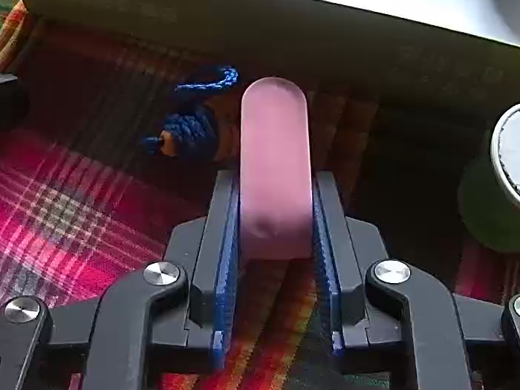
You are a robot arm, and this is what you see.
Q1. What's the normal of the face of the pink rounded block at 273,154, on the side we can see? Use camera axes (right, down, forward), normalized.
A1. x=-0.02, y=-0.27, z=-0.96

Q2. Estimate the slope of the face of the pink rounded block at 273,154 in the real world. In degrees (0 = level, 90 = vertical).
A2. 7°.

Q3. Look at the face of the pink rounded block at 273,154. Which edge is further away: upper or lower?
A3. The upper edge.

